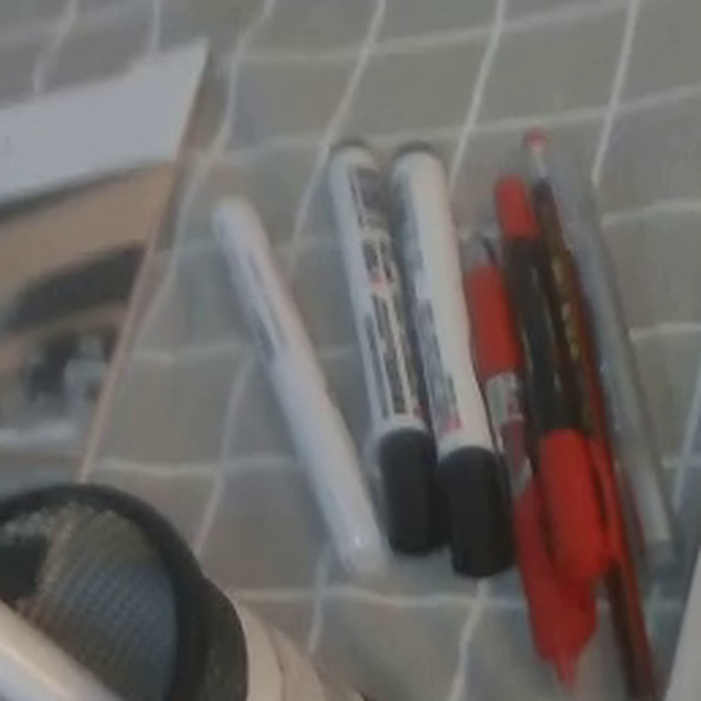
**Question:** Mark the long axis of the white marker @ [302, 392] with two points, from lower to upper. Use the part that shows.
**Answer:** [374, 573] and [225, 199]

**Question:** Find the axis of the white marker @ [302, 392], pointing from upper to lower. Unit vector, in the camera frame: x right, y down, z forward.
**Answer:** [0.26, 0.65, -0.71]

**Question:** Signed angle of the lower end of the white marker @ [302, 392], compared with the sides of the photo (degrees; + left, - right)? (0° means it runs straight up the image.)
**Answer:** -22

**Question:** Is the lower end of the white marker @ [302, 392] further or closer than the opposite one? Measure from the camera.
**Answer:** Closer.

